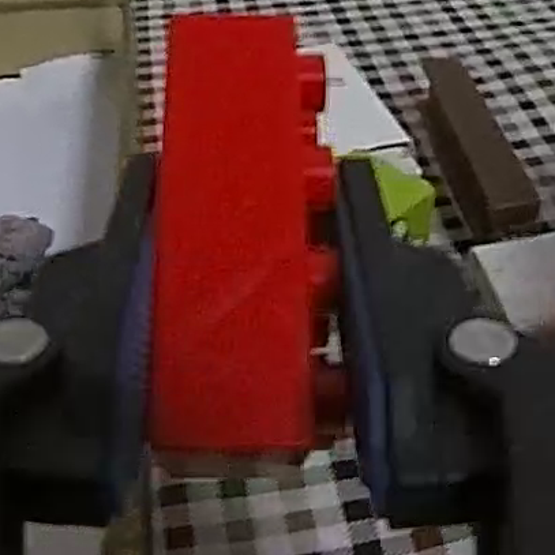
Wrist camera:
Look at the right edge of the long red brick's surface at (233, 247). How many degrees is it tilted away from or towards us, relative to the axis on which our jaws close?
Towards us by 1 deg
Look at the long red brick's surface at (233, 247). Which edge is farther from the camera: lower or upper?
The upper edge
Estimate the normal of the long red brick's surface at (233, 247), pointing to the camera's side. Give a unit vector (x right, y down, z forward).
(0.02, -0.31, -0.95)
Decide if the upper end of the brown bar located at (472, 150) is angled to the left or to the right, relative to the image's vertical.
To the left
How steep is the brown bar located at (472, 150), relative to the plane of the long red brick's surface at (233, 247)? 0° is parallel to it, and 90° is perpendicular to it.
26 deg
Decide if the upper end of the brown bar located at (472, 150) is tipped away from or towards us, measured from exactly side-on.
Away from us
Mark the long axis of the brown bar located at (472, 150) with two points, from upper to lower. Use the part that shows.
(428, 58) and (515, 242)
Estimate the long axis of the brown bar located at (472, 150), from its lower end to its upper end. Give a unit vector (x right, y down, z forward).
(-0.10, -0.72, 0.69)
